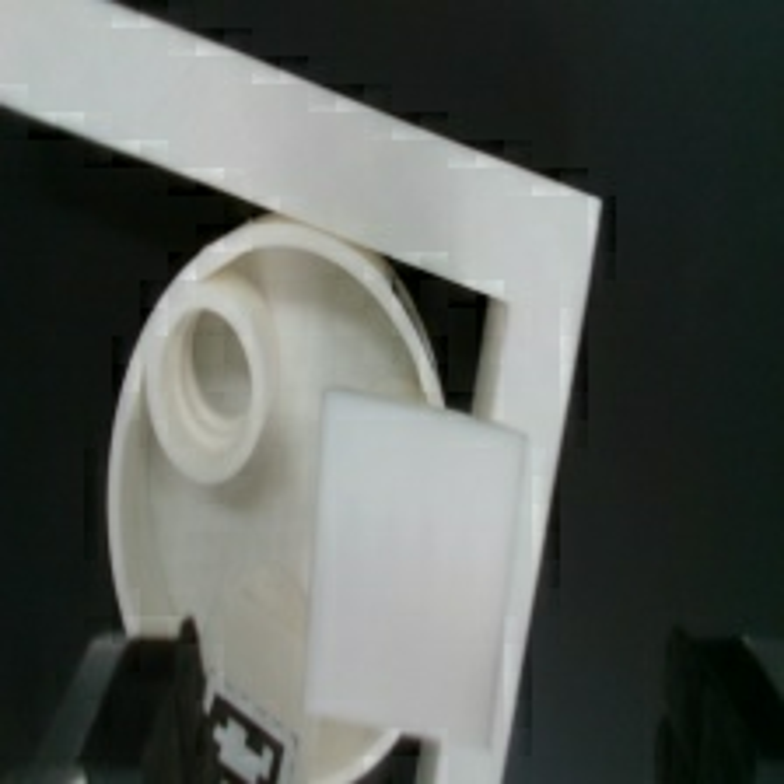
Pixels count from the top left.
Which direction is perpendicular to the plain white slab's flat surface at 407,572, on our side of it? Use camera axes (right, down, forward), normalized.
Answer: [-0.01, 0.26, -0.96]
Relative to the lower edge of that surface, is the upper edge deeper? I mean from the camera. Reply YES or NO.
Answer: NO
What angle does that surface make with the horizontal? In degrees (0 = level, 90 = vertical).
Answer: 1 deg
